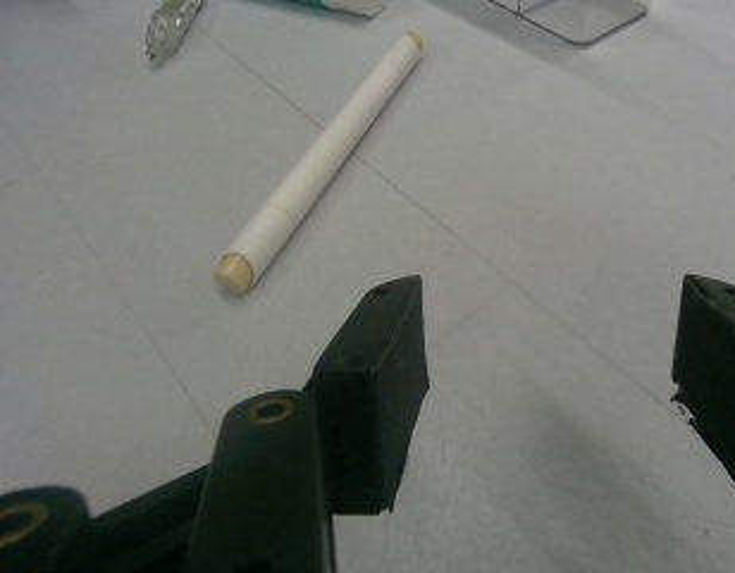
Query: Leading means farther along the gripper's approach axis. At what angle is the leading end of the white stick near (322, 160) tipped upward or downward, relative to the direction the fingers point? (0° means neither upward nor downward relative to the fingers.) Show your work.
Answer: Ends: upper (418, 34); lower (225, 288)
Axis, lower to upper (right, down, forward): (0.41, -0.77, 0.48)
Fingers: (0.24, -0.31, 0.92)
Result: 36° upward.
